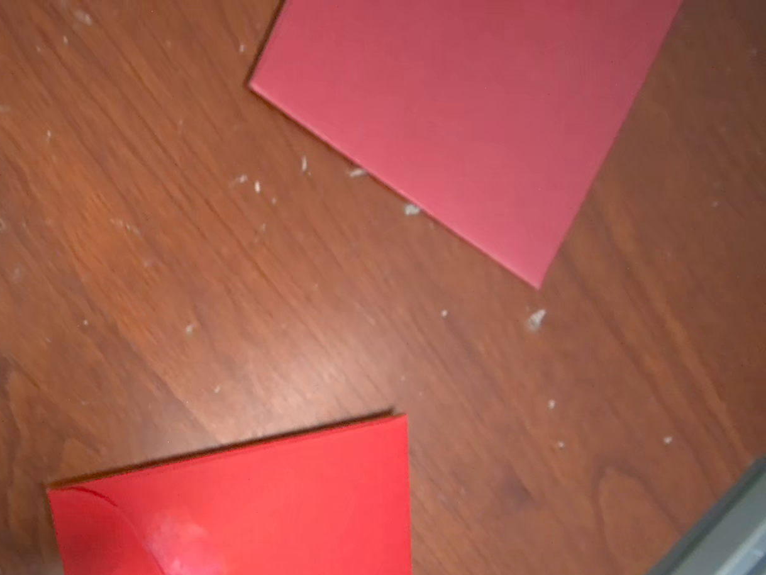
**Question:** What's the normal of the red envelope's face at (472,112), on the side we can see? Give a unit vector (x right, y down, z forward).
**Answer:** x=0.60, y=-0.04, z=-0.80

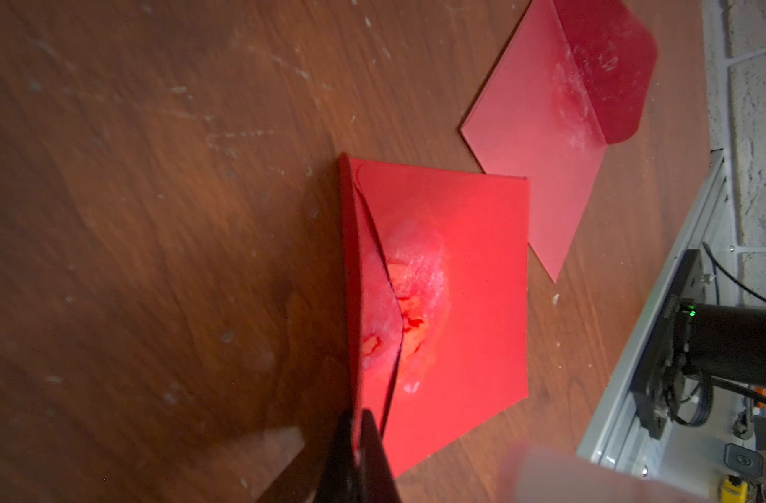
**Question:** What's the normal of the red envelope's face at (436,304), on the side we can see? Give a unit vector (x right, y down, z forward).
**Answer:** x=0.62, y=0.03, z=-0.79

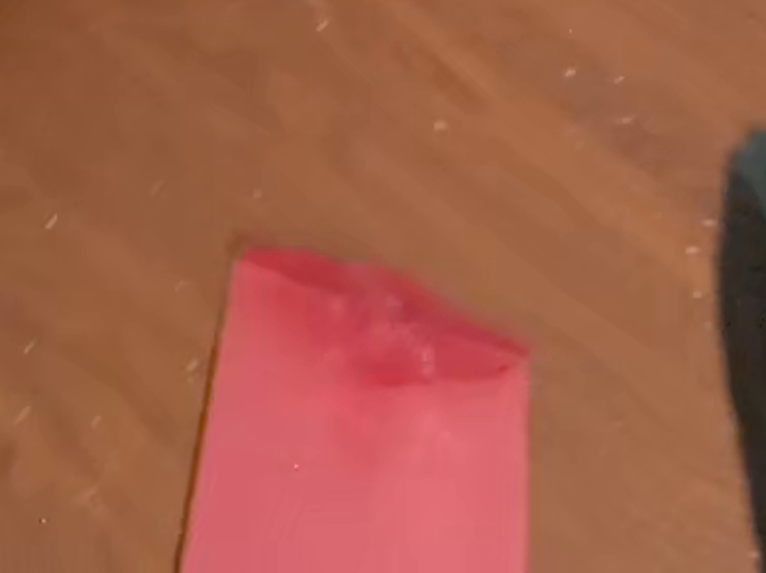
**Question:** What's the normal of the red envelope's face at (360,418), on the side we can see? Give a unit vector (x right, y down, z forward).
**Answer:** x=0.34, y=-0.43, z=-0.84

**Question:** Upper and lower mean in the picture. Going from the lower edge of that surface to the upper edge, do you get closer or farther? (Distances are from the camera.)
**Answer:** farther

